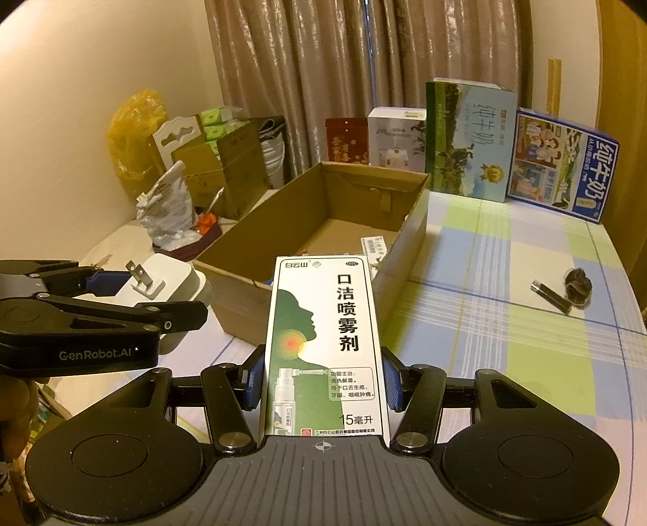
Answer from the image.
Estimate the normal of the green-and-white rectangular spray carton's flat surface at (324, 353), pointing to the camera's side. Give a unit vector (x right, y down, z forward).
x=-0.02, y=-0.72, z=-0.70
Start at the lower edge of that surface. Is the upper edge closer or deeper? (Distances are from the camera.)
deeper
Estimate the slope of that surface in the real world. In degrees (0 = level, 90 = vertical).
8°
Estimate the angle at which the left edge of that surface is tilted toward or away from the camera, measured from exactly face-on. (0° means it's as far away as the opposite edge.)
away from the camera by 1°
